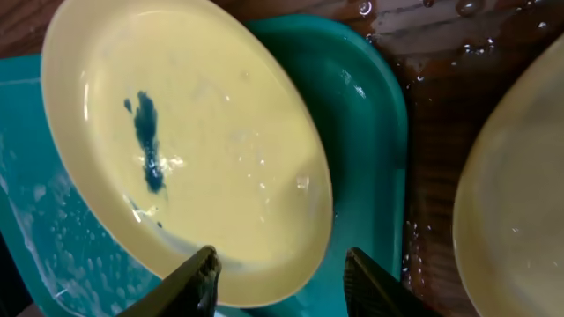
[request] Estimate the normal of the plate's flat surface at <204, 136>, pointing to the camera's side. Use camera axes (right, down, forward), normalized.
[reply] (-0.39, 0.39, -0.83)
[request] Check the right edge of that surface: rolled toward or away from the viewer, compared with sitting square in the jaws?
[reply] Toward
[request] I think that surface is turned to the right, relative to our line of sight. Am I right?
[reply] No
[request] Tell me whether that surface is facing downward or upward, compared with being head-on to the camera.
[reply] Down
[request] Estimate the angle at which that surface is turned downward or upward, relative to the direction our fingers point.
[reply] Down by 1 deg
